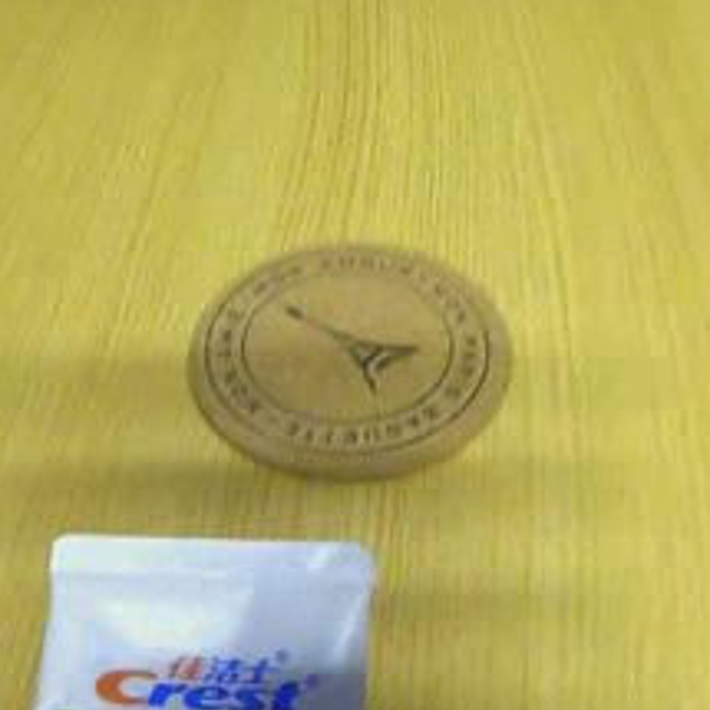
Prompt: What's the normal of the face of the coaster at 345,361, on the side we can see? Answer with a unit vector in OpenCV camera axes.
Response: [-0.04, -0.65, -0.76]

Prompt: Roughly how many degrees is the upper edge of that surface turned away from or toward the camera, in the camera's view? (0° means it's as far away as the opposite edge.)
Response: 41° away from the camera.

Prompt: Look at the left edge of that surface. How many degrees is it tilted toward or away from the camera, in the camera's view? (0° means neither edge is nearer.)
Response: 4° away from the camera.

